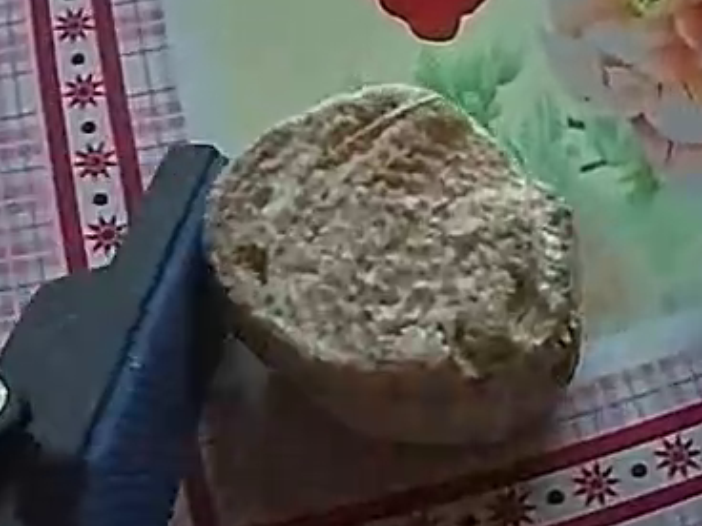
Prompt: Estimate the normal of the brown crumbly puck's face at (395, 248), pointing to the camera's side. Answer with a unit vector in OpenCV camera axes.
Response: [-0.05, -0.27, -0.96]

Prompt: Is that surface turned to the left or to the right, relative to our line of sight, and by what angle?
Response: left by 1°

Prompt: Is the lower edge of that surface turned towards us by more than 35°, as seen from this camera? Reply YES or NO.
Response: NO

